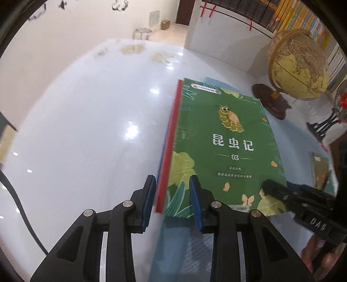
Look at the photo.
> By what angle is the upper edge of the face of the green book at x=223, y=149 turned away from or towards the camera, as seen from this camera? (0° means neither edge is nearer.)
Away by 31 degrees.
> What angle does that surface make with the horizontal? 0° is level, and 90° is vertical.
6 degrees.
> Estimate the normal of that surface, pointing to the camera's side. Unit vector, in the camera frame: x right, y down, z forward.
[0.06, -0.52, -0.85]
